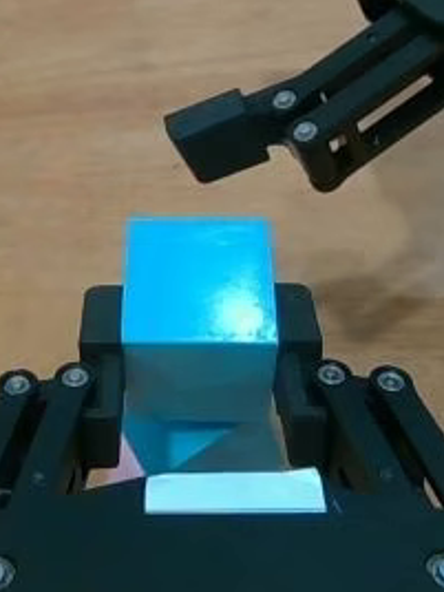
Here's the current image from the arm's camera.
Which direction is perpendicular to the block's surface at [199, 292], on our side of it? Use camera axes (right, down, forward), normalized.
(0.03, -0.55, -0.84)
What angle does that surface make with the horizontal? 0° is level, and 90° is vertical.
12 degrees
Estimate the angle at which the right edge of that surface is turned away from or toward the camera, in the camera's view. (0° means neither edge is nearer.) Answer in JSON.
{"direction": "away", "degrees": 1}
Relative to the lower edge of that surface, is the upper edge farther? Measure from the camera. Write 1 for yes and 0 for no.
1
